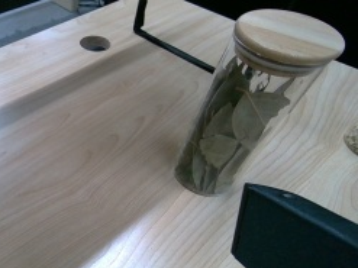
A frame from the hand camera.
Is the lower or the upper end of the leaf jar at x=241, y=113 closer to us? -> Upper.
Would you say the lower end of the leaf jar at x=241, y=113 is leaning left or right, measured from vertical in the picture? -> Left.
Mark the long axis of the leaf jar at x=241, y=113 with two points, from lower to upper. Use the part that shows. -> x=192, y=190 and x=304, y=15
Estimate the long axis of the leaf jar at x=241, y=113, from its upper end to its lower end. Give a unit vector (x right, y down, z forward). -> (-0.31, 0.72, 0.62)
